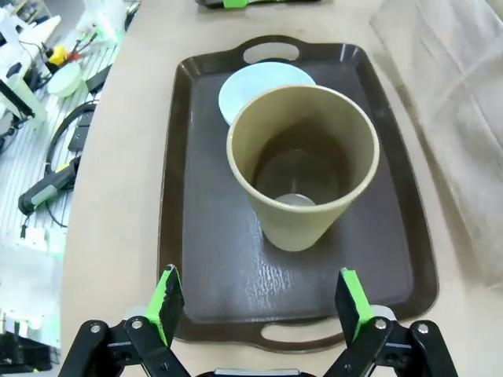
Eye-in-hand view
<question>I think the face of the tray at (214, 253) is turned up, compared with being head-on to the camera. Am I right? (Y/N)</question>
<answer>Y</answer>
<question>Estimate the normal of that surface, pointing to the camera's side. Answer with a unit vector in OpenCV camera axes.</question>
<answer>x=-0.12, y=-0.39, z=-0.91</answer>
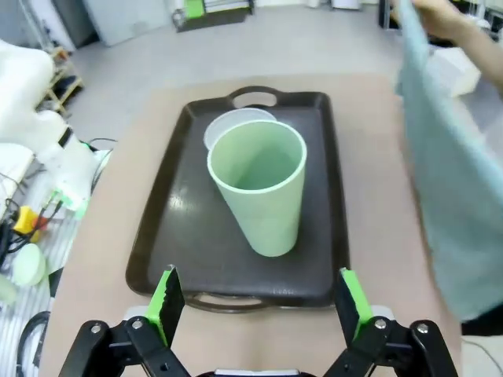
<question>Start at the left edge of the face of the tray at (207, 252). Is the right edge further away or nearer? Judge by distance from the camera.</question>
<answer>Nearer</answer>
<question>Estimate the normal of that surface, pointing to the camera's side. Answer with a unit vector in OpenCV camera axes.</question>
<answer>x=-0.17, y=-0.59, z=-0.79</answer>
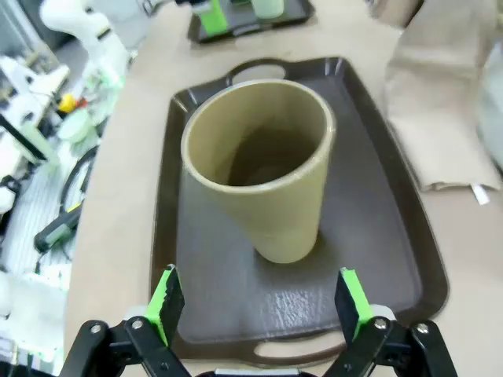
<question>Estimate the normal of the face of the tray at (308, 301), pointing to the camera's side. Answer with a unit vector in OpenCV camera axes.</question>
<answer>x=-0.23, y=-0.51, z=-0.83</answer>
